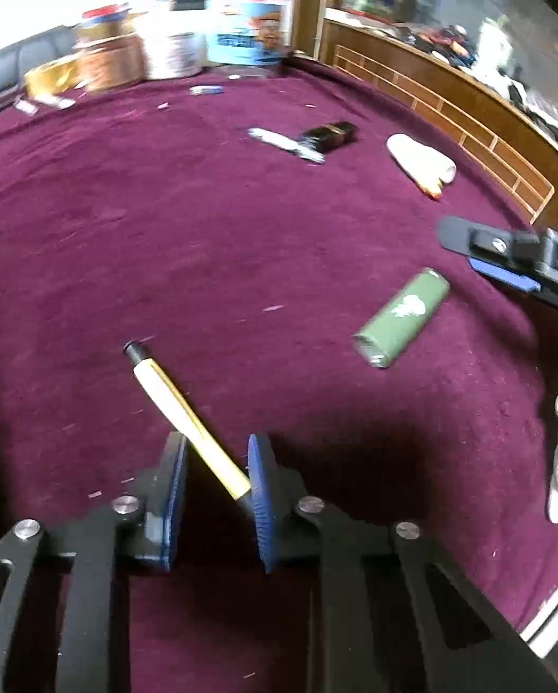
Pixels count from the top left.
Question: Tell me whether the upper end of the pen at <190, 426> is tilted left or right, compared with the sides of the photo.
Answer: left

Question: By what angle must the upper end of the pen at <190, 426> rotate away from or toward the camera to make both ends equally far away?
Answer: turn it toward the camera by 14°

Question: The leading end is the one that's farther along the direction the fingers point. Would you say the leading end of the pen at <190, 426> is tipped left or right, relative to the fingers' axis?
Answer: left

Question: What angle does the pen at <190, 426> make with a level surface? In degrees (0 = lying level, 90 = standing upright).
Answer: 0°

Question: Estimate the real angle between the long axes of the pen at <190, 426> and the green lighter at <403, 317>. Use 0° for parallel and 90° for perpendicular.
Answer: 90°

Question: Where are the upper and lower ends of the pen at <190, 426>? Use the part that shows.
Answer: <125, 343> and <257, 507>

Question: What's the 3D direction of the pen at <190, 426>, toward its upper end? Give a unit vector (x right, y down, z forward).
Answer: [-0.68, -0.70, 0.22]

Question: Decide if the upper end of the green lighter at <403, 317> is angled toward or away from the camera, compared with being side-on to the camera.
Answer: away from the camera

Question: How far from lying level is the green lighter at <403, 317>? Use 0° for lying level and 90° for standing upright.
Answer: 4°

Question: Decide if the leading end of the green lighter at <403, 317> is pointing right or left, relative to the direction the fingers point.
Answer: right

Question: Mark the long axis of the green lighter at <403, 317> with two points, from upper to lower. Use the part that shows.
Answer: <440, 274> and <364, 359>

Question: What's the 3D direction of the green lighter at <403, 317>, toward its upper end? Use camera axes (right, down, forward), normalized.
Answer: [0.72, -0.58, 0.38]

